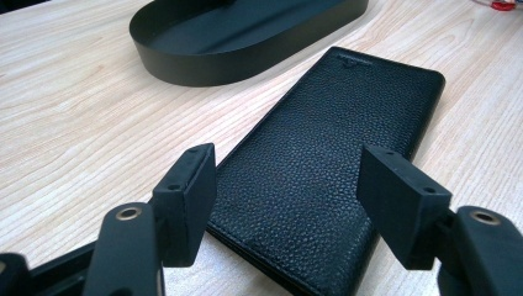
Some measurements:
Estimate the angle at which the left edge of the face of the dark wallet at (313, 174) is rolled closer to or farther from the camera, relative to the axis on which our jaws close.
Farther from the camera by 3 deg.

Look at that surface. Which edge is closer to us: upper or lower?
The lower edge.

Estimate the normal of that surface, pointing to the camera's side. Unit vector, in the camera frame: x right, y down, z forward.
x=-0.06, y=-0.65, z=-0.76

